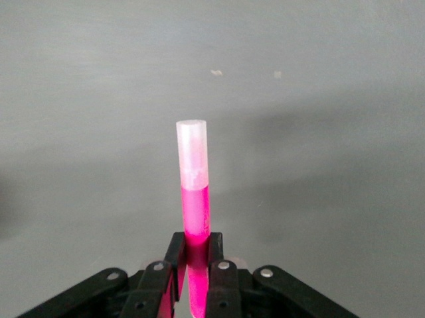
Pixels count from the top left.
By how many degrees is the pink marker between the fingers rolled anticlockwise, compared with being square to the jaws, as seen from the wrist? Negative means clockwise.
0
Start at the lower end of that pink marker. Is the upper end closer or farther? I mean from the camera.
closer
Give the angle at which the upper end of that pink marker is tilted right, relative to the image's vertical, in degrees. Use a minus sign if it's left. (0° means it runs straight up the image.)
-3
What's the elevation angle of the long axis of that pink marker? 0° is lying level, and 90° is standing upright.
1°
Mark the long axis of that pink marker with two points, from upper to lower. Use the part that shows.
(191,120) and (200,317)
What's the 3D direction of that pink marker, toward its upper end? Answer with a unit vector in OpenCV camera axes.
[-0.02, -0.96, -0.27]
